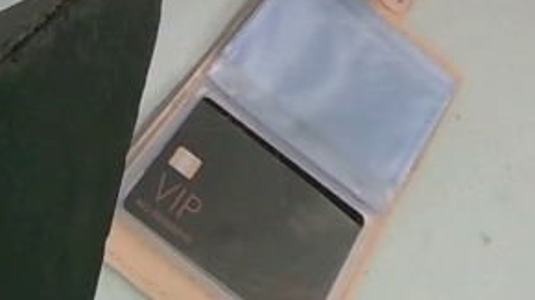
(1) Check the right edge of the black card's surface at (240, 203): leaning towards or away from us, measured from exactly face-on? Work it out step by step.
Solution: Normal (right, down, forward): x=0.32, y=-0.24, z=-0.92
Result: Away from us
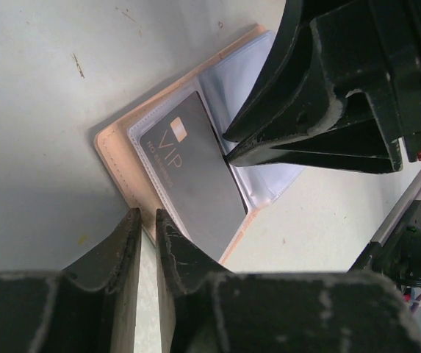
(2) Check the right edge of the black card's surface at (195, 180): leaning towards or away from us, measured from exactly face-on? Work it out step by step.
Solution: Normal (right, down, forward): x=0.78, y=-0.02, z=-0.63
Result: Away from us
